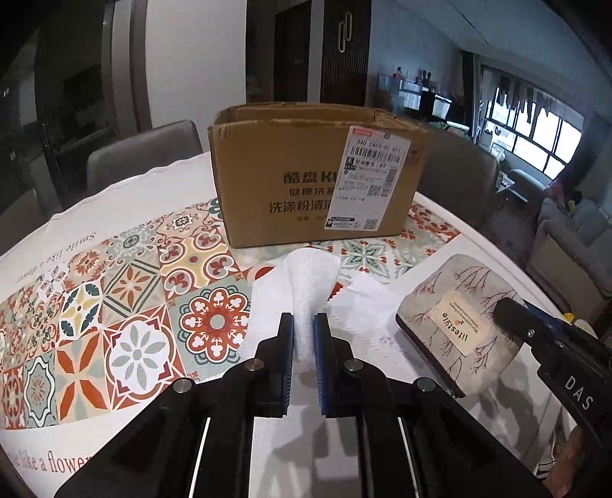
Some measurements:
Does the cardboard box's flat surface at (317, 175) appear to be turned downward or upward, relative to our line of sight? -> Downward
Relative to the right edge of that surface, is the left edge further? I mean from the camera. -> No
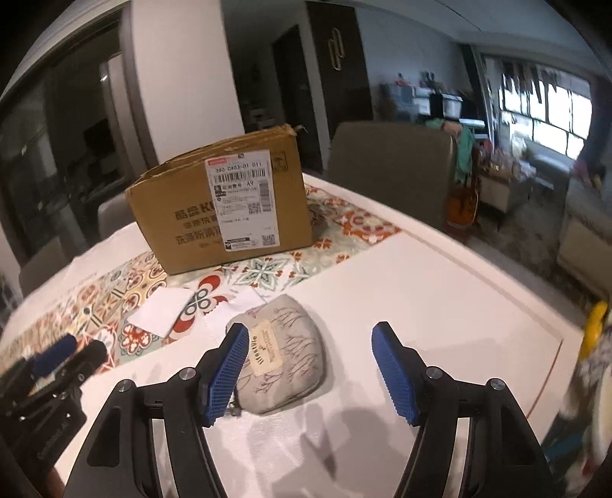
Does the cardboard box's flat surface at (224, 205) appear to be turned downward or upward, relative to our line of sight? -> Downward
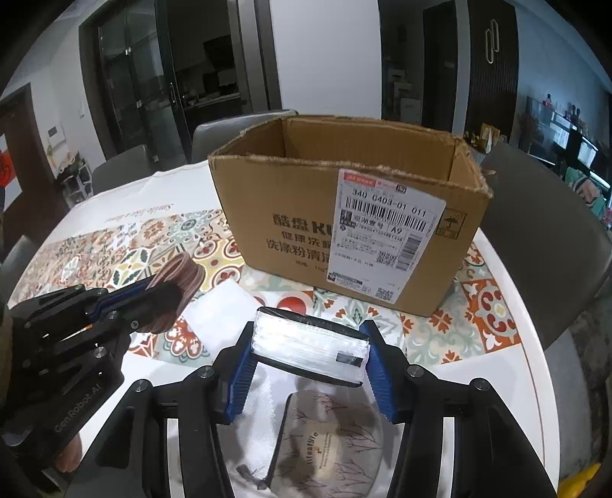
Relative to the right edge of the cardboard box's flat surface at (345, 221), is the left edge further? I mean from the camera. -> Yes
